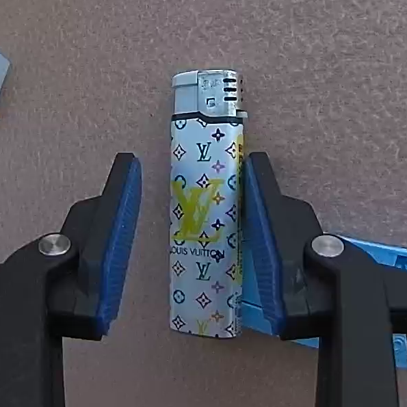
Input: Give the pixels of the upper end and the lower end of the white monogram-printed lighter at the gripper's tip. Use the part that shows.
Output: (210, 70) and (200, 337)
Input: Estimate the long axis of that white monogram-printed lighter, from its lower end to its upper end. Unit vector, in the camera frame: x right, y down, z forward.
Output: [0.03, -0.99, -0.11]
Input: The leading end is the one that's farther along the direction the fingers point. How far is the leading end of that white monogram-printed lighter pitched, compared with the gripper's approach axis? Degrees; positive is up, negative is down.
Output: 62
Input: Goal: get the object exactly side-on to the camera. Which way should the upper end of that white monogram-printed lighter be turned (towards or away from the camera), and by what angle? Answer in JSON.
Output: {"turn": "away", "degrees": 7}
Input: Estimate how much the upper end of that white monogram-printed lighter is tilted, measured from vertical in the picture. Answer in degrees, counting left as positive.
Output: -2
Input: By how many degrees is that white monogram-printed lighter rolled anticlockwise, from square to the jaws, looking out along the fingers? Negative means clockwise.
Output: -2
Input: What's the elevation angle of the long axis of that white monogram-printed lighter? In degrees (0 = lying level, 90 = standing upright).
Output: 2 deg
